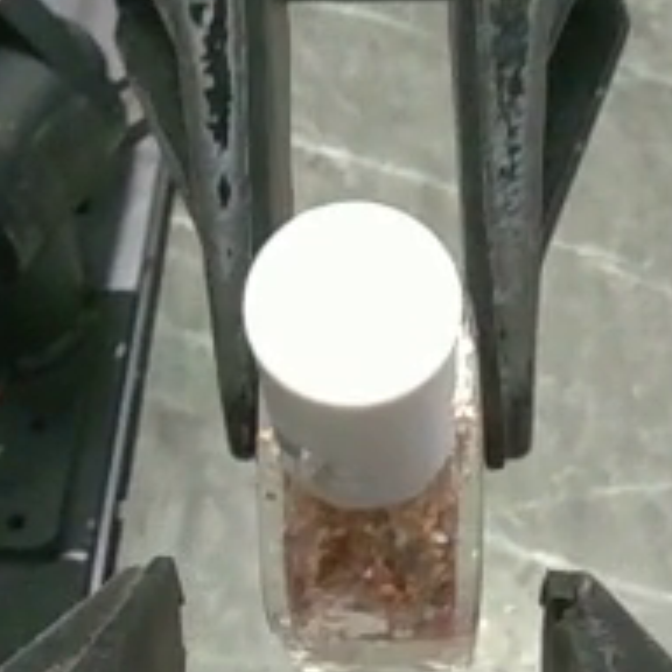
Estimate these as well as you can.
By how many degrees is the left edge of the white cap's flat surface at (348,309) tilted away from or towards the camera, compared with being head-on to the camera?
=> away by 2 deg
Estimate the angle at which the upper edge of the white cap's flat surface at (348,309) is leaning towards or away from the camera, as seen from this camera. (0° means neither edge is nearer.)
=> away by 15 deg
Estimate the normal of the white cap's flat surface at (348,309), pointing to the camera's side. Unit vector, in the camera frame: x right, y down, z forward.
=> (-0.04, -0.24, -0.97)
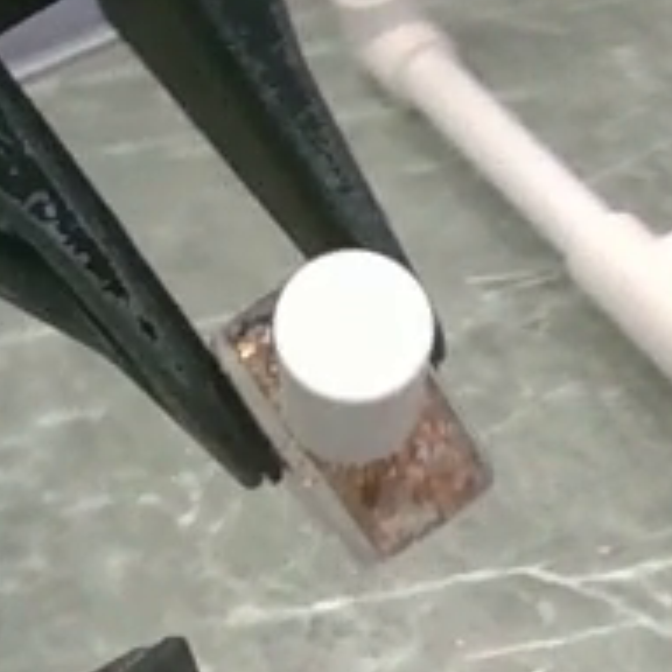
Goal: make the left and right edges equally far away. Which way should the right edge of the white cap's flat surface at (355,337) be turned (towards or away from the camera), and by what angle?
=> turn it away from the camera by 5 deg
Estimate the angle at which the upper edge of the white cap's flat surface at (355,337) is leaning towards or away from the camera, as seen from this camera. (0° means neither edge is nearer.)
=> away by 9 deg
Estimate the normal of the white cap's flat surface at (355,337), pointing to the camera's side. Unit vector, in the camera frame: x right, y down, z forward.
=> (-0.09, -0.15, -0.98)
